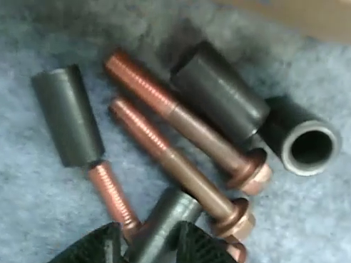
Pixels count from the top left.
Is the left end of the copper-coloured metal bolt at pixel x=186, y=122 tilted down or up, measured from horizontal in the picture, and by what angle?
Up by 39°

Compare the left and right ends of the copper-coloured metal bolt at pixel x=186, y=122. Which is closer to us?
Left

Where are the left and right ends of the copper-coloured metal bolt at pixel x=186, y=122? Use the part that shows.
x=108, y=58 and x=265, y=186

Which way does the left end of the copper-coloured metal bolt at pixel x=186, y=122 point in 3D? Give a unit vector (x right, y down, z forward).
(-0.77, -0.62, -0.14)

